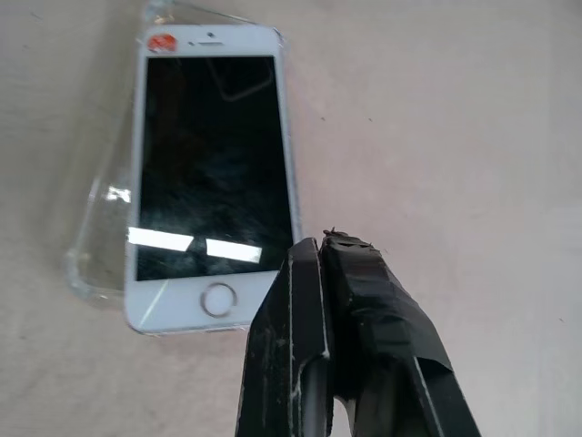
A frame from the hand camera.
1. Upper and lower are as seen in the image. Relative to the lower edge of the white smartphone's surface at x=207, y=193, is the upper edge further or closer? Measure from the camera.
Further.
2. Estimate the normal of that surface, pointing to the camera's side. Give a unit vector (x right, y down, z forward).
x=0.20, y=-0.29, z=-0.94
